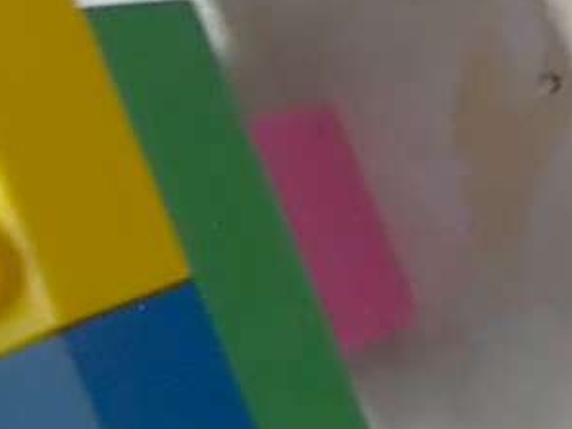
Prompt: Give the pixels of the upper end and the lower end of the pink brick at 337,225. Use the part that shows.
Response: 289,109 and 384,340

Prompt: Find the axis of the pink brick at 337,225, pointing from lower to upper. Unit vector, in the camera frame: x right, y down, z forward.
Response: [-0.38, -0.92, 0.04]

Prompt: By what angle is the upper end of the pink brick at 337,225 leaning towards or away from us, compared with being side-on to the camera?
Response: 1 deg away from us.

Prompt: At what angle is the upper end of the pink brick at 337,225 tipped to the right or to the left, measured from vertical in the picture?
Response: 22 deg to the left.

